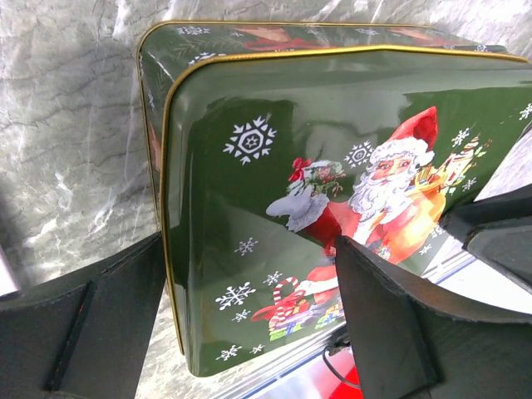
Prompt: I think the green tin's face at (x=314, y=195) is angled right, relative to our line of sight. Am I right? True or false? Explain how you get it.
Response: Normal (right, down, forward): [0.42, 0.60, -0.68]
Result: True.

